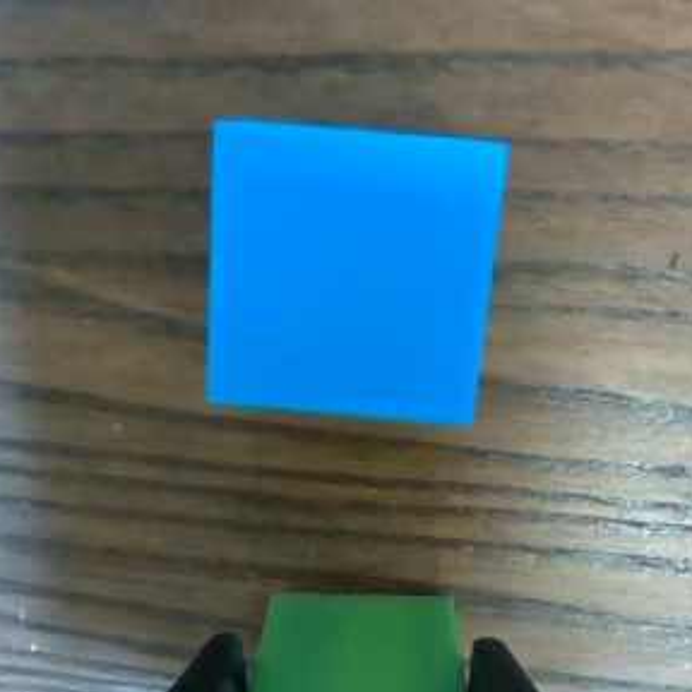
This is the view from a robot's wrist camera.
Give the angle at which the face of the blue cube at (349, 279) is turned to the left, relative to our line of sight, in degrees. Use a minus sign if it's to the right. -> 4
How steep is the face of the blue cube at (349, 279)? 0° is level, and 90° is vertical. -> 4 deg
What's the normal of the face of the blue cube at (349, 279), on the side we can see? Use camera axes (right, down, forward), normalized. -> [-0.08, 0.13, -0.99]
